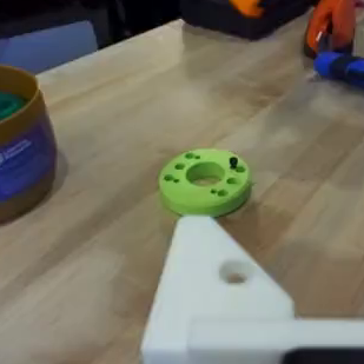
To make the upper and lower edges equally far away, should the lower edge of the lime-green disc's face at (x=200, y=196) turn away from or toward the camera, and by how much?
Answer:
Turn it 48 degrees away from the camera
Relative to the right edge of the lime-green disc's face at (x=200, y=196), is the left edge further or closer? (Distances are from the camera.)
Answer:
Further
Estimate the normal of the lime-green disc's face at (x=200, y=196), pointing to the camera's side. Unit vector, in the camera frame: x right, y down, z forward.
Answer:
x=-0.12, y=-0.76, z=-0.64
